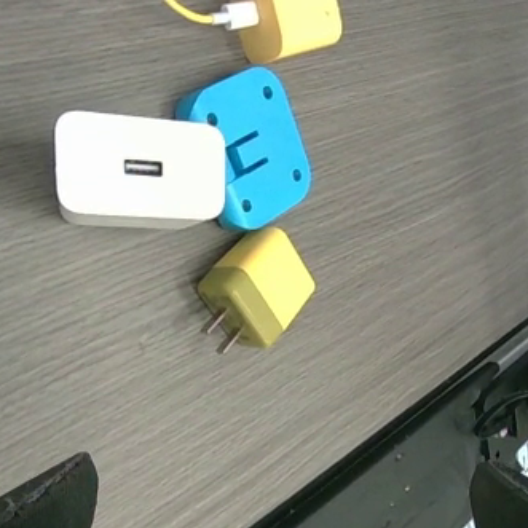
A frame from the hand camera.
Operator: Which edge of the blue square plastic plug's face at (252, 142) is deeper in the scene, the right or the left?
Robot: The right edge.
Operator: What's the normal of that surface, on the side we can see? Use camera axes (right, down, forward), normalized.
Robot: x=0.64, y=0.00, z=-0.77
